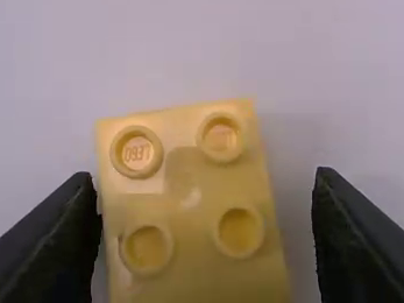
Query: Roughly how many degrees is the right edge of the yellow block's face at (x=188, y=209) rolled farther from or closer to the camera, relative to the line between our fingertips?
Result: Farther from the camera by 1°
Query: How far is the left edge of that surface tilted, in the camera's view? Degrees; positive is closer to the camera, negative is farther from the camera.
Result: -1
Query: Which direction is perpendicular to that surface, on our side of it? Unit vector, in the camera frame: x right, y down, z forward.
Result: x=0.00, y=-0.06, z=-1.00
